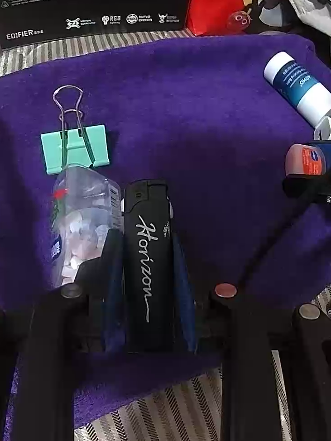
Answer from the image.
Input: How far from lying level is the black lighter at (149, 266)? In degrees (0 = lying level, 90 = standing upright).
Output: 5 degrees
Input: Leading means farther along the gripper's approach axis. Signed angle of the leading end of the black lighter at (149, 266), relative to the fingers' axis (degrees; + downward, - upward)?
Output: -48
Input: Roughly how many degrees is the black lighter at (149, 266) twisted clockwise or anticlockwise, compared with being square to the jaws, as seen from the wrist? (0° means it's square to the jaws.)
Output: 4 degrees anticlockwise
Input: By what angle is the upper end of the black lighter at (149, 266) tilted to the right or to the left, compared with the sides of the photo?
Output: 3 degrees left
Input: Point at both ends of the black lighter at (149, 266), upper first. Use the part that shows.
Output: (144, 180) and (153, 351)
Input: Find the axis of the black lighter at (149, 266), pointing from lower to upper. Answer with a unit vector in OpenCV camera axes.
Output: (-0.07, -0.96, 0.26)
